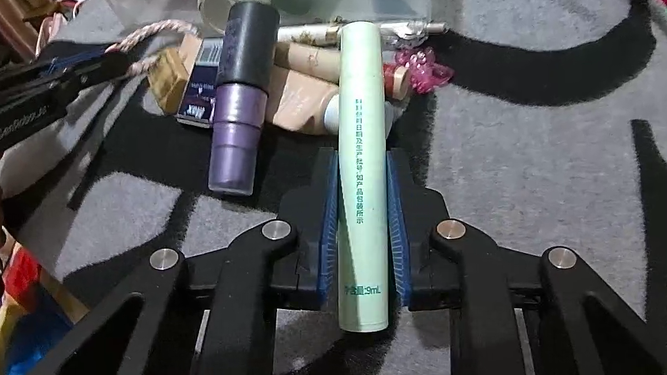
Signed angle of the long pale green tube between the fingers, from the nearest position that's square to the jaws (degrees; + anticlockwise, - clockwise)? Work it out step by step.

Ends: upper 360,21; lower 362,332
Axis, lower to upper (right, down, forward): x=0.02, y=-0.99, z=0.16
Fingers: x=0.05, y=-0.55, z=0.84
Result: 0

